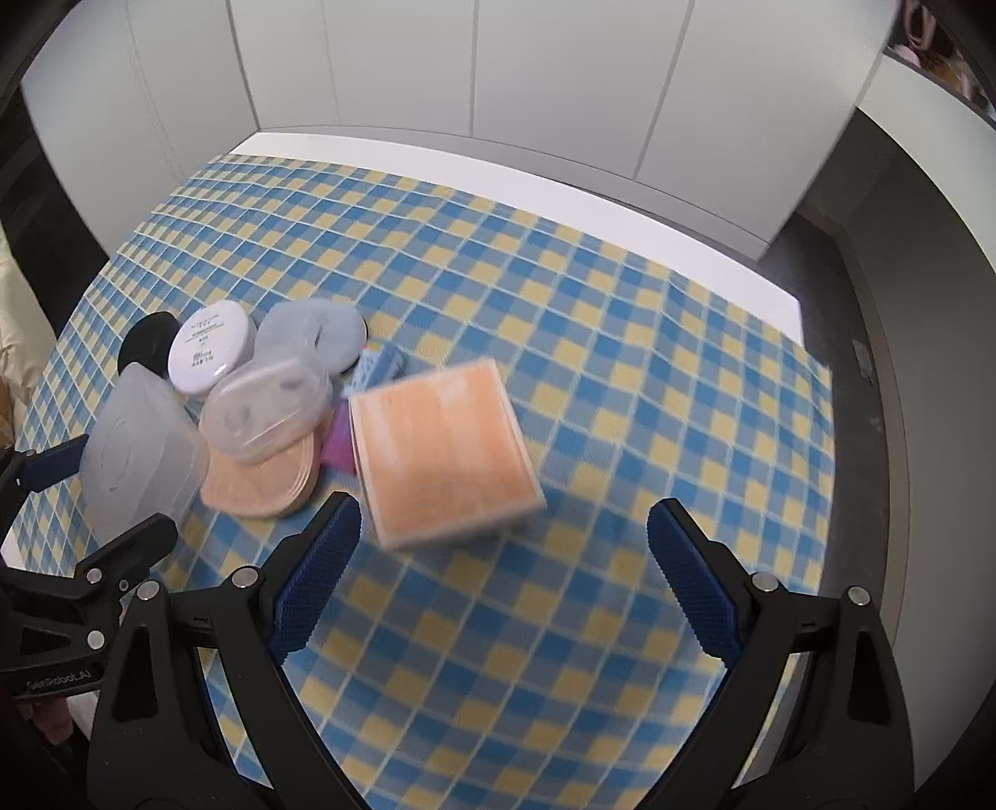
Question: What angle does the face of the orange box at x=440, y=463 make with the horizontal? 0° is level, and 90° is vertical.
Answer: 2 degrees

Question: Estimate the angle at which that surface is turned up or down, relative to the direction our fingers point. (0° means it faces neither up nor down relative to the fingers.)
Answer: 39 degrees up

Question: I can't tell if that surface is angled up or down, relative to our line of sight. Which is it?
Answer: up

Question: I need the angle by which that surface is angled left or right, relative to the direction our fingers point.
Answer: 3 degrees right

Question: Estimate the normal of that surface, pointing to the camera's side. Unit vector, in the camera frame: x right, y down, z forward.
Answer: [0.04, -0.38, -0.93]

